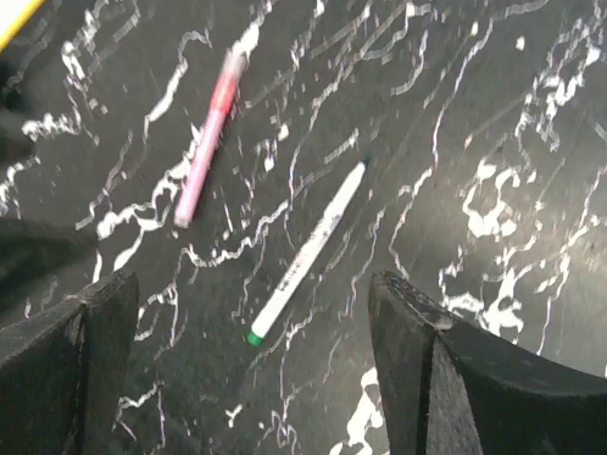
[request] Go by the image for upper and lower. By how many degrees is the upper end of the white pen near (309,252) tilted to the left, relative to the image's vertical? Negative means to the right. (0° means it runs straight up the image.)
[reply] -32
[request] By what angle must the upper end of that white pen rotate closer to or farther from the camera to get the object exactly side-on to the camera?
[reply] Turn it farther from the camera by 6 deg
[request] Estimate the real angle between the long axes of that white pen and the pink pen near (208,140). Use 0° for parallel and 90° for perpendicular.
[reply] 17 deg
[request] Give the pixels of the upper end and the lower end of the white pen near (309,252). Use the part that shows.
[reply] (367,160) and (250,343)
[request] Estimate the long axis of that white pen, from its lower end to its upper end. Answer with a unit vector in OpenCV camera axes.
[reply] (0.53, -0.84, -0.06)
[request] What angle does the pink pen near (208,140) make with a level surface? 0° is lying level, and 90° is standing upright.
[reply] 2 deg
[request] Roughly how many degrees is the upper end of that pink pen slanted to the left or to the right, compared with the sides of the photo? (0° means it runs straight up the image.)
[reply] To the right by 18 deg
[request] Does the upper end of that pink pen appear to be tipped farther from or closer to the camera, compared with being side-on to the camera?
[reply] Farther from the camera
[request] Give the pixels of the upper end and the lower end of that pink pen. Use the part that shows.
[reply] (237,52) and (179,227)
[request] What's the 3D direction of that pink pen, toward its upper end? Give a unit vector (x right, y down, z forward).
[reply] (0.30, -0.95, 0.07)
